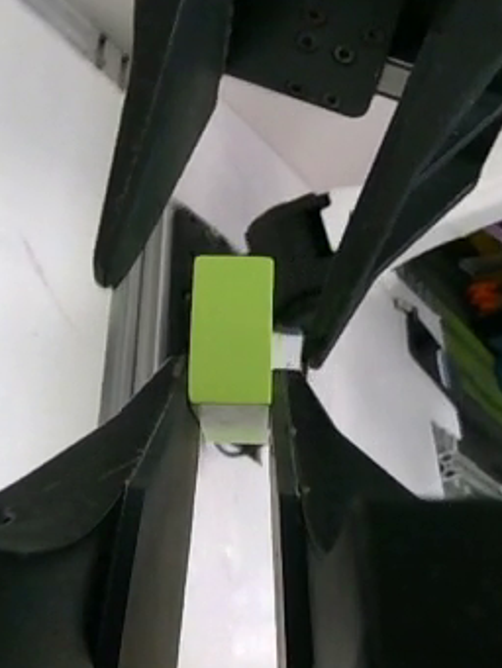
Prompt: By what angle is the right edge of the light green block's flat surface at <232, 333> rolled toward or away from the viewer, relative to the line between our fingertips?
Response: 0 deg

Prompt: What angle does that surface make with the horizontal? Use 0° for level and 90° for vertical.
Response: 57 deg

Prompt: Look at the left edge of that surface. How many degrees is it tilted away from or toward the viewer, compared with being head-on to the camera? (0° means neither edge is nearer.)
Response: 3 deg away

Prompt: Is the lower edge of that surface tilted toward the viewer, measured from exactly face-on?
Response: yes

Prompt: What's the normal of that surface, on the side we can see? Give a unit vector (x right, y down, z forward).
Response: x=-0.02, y=-0.23, z=-0.97

